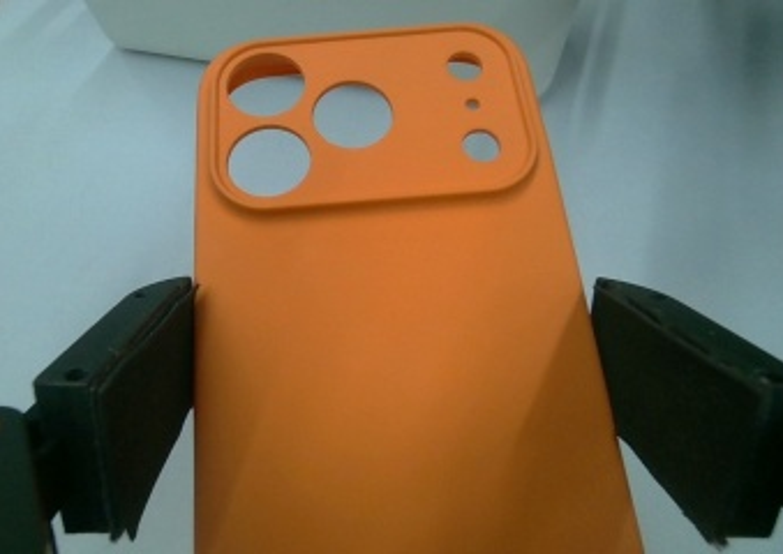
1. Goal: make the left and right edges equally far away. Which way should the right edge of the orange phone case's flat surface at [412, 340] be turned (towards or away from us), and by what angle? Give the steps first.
Normal (right, down, forward): x=0.08, y=-0.30, z=-0.95
Result: Turn it towards us by 7 deg
